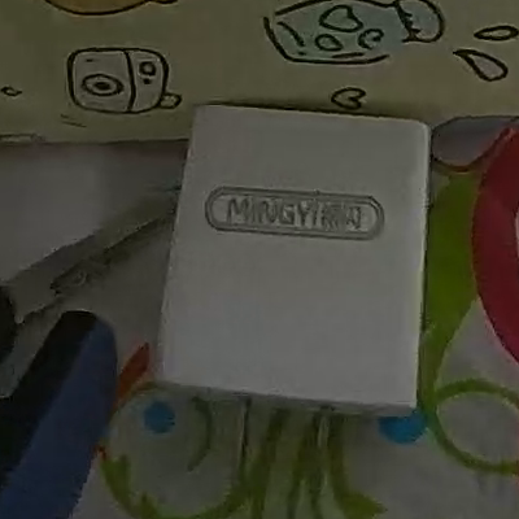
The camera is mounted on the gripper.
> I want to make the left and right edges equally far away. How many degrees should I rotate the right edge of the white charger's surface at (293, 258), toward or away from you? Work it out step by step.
Normal (right, down, forward): [-0.11, -0.22, -0.97]
Result: Turn it away from me by 4°.
